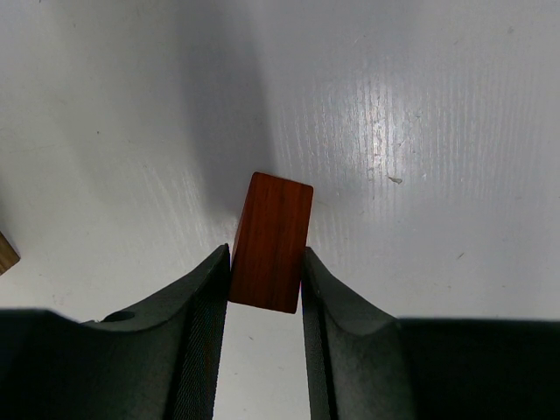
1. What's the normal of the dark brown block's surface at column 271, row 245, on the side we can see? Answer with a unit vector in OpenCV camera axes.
(0.17, -0.29, -0.94)
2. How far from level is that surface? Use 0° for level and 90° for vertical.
43 deg
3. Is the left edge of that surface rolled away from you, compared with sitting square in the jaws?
no
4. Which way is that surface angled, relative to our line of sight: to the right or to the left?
right
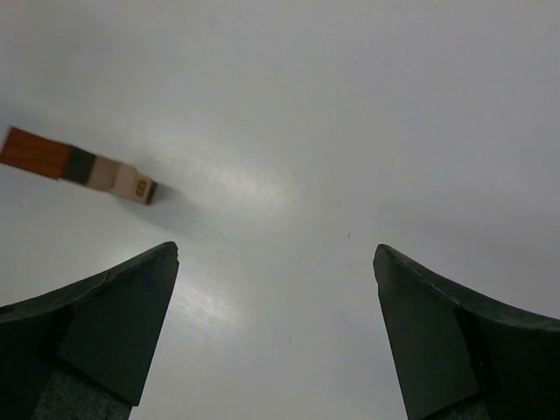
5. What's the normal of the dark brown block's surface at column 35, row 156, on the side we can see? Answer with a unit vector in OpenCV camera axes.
(-0.07, -0.22, -0.97)
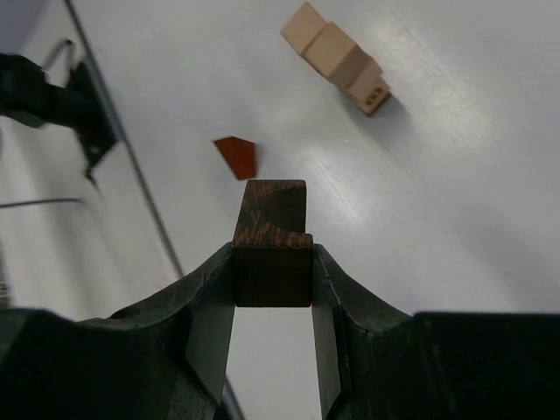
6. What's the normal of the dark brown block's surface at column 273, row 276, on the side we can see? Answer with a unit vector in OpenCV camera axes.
(-0.03, 0.48, -0.88)
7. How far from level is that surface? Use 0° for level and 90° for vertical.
40 deg
